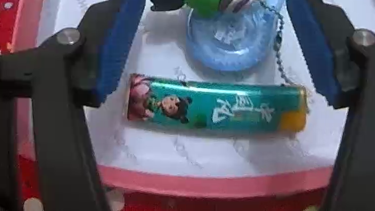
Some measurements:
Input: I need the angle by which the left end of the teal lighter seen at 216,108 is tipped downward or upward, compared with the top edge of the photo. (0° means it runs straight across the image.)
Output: 5 degrees upward
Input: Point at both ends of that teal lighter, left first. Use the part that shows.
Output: 127,95 and 306,111
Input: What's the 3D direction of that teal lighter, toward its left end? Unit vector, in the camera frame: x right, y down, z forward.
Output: [-0.99, -0.13, -0.02]
